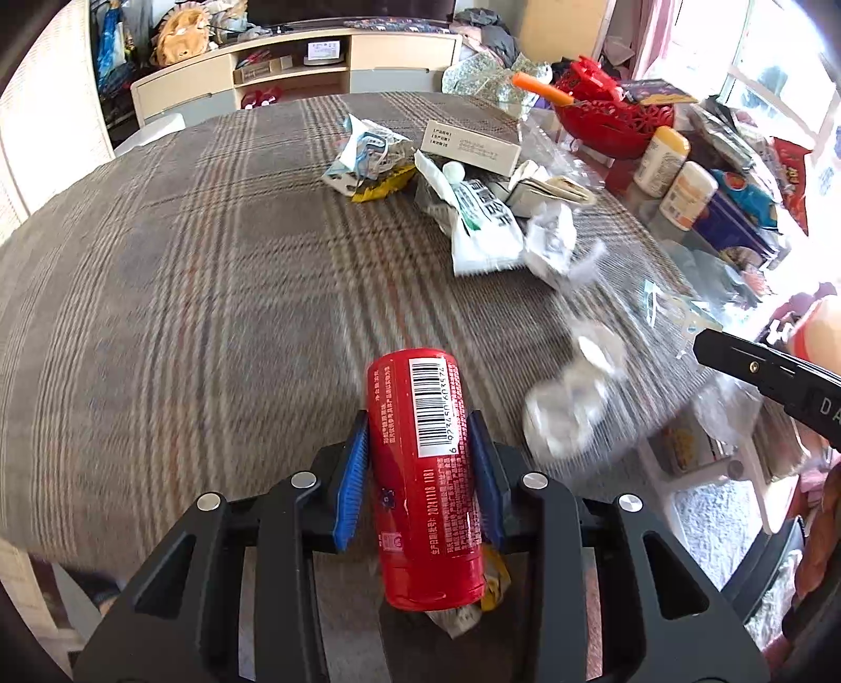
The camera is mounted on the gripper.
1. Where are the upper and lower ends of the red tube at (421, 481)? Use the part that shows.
(410, 349) and (434, 610)
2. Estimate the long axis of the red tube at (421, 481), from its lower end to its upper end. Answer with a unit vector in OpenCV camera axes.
(-0.09, -0.91, 0.41)
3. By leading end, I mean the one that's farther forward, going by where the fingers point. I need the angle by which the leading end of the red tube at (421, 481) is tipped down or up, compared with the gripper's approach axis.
50 deg up
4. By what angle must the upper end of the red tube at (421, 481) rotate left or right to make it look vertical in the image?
Turn it 5 deg right
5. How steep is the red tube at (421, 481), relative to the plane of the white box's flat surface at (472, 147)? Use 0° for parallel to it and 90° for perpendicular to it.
52 deg
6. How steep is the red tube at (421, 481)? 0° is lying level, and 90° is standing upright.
7 deg
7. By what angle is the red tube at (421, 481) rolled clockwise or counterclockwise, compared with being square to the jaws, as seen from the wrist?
7 deg counterclockwise
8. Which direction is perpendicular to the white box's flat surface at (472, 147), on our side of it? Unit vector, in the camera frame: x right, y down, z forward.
(-0.24, 0.51, -0.82)
